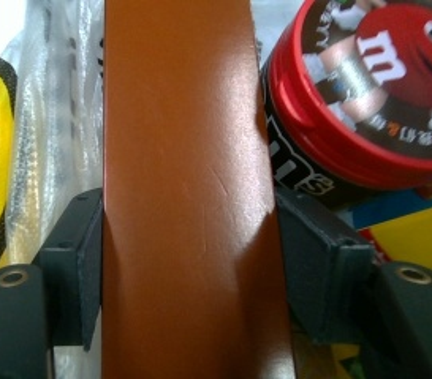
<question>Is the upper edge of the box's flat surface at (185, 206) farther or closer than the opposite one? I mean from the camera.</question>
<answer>Farther.</answer>
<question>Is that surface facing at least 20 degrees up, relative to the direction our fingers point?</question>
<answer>Yes.</answer>
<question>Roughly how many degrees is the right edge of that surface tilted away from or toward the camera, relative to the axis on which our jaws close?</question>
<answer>0 degrees.</answer>
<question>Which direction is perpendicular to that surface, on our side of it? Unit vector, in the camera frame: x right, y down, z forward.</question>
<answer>[0.17, -0.21, -0.96]</answer>
